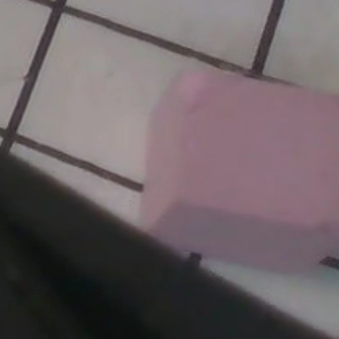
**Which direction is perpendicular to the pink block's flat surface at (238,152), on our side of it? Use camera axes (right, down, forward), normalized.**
x=0.14, y=-0.30, z=-0.94

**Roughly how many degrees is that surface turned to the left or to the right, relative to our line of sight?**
11 degrees right

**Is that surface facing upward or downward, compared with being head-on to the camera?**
Up

